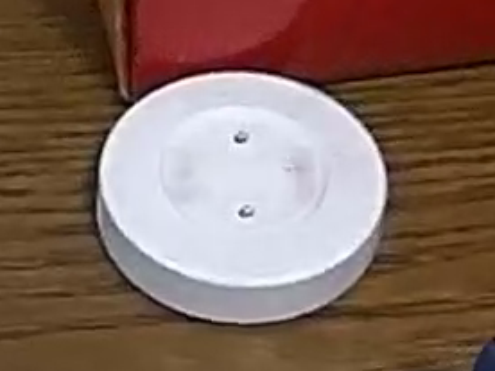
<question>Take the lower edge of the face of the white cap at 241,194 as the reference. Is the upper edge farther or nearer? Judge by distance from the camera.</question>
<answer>farther</answer>
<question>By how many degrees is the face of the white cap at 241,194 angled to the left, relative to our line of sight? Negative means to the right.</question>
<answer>-4</answer>
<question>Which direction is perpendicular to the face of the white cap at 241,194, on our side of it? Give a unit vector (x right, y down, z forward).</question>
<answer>(0.06, -0.64, -0.77)</answer>
